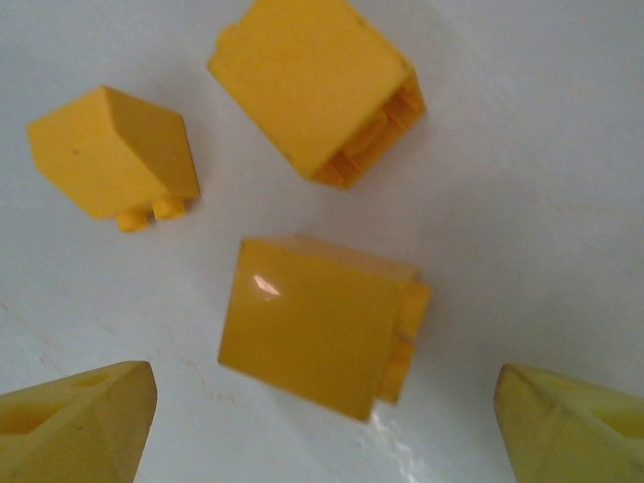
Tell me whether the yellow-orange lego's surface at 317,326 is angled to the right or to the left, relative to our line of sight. To the left
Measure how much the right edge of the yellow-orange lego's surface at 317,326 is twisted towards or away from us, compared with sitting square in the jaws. 19 degrees towards us
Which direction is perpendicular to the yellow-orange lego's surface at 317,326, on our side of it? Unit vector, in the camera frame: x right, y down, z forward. [-0.32, 0.04, -0.94]
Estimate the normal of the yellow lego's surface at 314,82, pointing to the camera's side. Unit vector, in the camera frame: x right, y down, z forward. [-0.32, 0.05, -0.95]
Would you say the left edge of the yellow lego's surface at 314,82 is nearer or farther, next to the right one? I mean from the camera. Farther
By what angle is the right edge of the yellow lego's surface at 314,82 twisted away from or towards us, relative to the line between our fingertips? 18 degrees towards us
